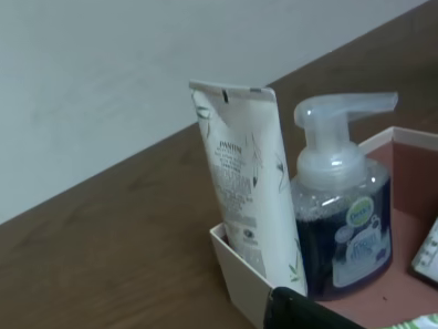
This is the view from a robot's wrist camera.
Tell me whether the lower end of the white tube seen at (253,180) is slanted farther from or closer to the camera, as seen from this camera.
Farther.
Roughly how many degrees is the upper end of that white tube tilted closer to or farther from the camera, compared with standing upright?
Farther by 8°.
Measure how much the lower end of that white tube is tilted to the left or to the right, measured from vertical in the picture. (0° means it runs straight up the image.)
Right by 13°.
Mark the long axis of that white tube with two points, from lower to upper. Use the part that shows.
(278,296) and (228,69)
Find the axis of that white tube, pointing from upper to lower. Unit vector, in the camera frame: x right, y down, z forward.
(0.22, 0.89, 0.40)
